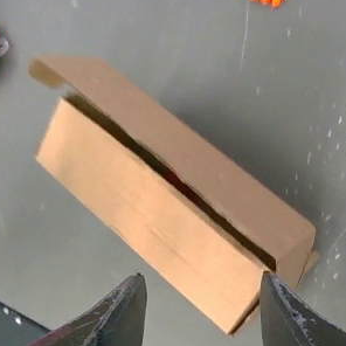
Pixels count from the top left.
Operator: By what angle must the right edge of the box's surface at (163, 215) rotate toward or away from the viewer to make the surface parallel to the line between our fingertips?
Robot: Turn it 27 deg away from the viewer.
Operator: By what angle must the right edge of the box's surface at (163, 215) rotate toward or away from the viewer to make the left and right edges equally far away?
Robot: Turn it 32 deg away from the viewer.
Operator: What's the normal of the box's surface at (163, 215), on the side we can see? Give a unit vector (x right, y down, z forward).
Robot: x=-0.52, y=-0.01, z=-0.86
